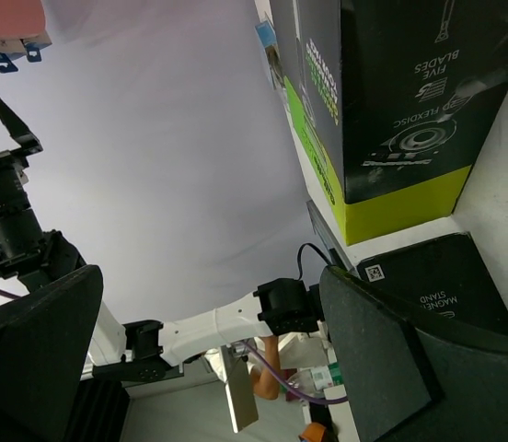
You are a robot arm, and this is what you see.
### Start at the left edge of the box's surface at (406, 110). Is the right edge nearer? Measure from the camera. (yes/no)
no

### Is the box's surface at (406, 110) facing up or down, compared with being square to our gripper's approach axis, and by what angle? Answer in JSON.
{"direction": "down", "degrees": 6}

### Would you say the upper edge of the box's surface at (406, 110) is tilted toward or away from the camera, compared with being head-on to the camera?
toward

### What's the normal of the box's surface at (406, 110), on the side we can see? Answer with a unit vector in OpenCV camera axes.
[0.21, 0.82, -0.54]

